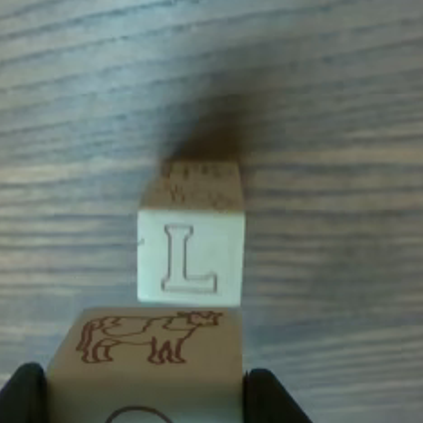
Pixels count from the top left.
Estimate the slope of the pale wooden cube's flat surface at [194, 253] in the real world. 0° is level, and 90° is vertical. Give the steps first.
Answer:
Normal (right, down, forward): (0.00, 0.29, -0.96)
Up: (0.00, 0.30, -0.95)
Result: 1°
